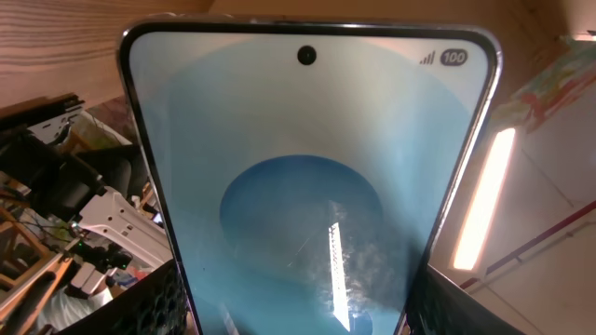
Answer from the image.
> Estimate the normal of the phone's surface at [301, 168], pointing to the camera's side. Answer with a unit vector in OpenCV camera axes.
[-0.04, 0.48, -0.88]
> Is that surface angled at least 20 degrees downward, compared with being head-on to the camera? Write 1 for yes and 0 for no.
1
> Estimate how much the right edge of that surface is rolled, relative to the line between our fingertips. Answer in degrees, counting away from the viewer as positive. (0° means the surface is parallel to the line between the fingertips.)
-2
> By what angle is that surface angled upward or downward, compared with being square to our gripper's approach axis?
Down by 3 degrees
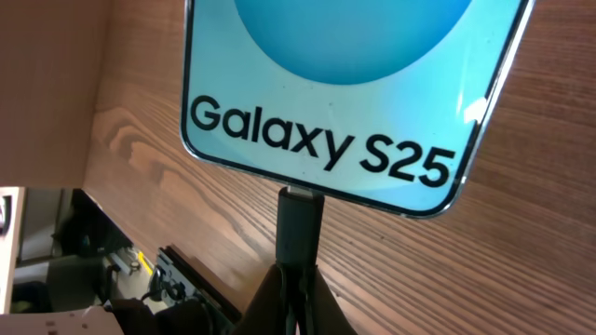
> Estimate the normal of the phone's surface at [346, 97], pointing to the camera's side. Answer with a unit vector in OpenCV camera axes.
[-0.25, 0.22, -0.94]
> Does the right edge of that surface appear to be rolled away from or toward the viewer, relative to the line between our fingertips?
Toward
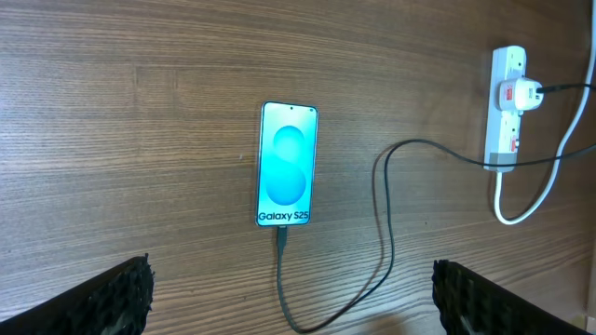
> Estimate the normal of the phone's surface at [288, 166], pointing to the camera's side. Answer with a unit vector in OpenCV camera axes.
[0.39, 0.10, -0.92]
